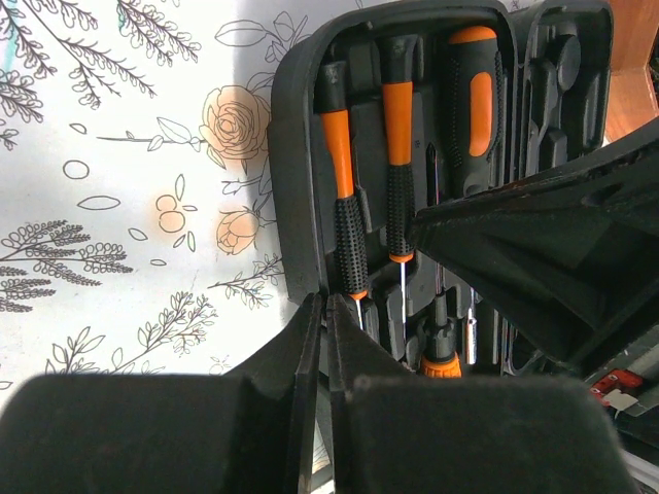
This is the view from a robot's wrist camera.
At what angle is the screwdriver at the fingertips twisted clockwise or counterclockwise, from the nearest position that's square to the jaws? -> 9 degrees counterclockwise.
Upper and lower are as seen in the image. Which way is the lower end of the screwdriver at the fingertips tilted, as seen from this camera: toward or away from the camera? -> Away.
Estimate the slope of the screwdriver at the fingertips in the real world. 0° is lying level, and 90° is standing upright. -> 1 degree.
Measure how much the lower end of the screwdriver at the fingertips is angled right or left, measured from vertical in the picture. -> 7 degrees right.
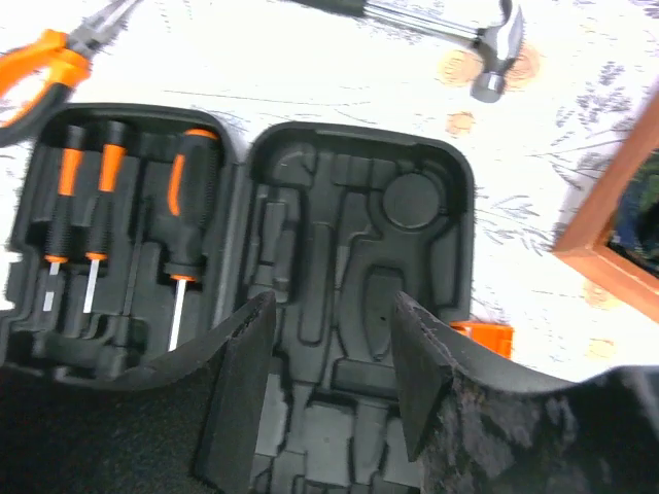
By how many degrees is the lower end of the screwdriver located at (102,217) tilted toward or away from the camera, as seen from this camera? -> 1 degree toward.
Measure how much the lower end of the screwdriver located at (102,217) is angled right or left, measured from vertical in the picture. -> 9 degrees left.
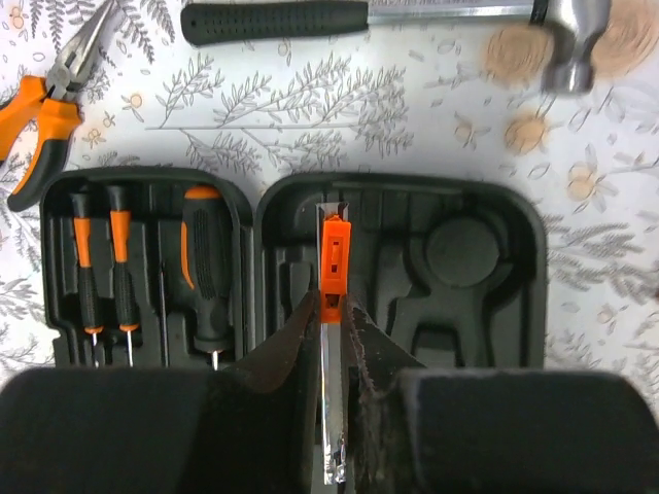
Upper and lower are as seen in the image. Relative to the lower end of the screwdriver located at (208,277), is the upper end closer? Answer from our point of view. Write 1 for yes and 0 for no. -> 1
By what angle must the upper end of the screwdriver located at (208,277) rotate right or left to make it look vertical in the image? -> Turn it 5 degrees right.
